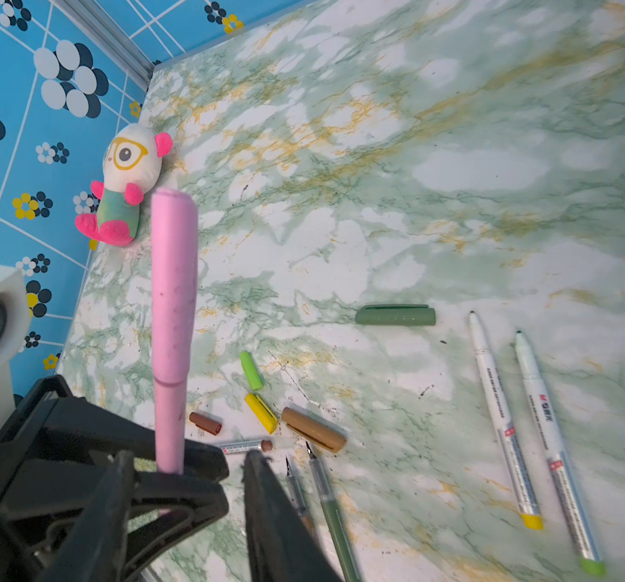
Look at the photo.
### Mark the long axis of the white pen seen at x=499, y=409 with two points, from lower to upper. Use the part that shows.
x=535, y=529 and x=469, y=311

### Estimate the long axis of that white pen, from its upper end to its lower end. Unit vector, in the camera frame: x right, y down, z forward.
(0.12, 0.94, -0.32)

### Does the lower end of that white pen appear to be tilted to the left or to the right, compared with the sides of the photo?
right

